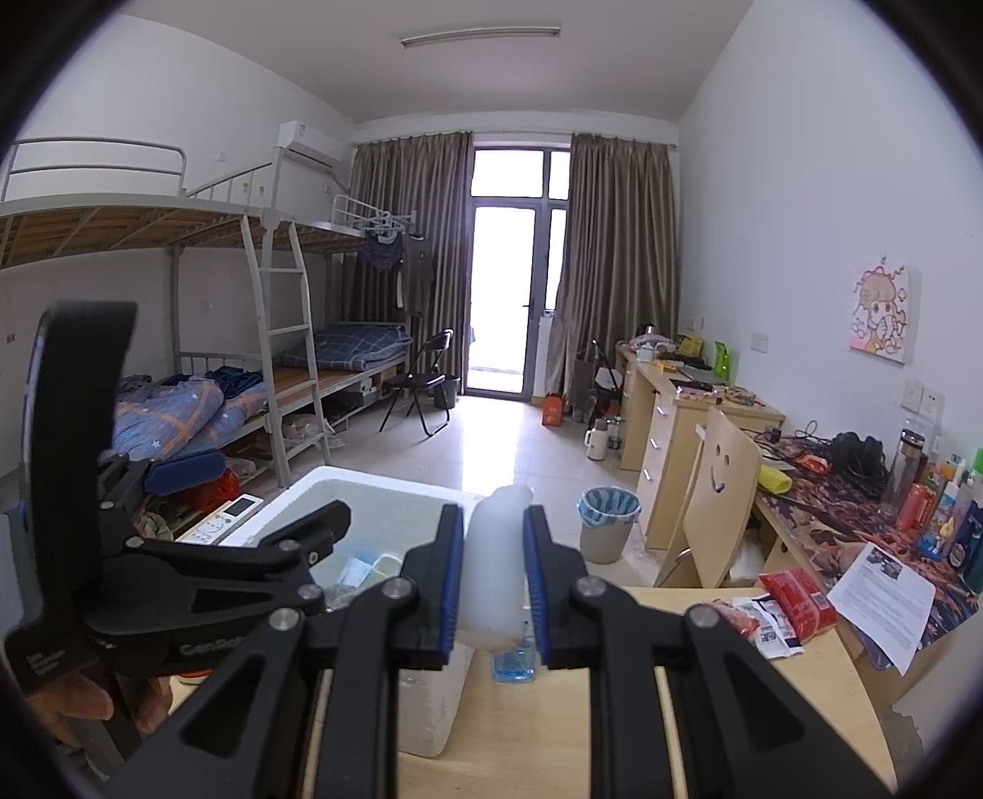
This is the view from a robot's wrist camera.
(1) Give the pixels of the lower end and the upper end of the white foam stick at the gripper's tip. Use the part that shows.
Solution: column 488, row 650 and column 499, row 484
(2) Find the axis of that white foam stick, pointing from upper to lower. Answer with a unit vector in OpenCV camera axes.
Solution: [-0.06, 0.57, -0.82]
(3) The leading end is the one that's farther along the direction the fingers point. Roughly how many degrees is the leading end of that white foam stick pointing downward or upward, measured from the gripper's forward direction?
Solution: upward by 23°
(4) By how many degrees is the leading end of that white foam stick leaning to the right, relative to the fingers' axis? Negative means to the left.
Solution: 4
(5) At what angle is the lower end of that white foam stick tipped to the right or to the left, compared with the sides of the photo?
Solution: to the left by 4°
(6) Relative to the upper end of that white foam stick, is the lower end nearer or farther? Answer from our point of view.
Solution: nearer
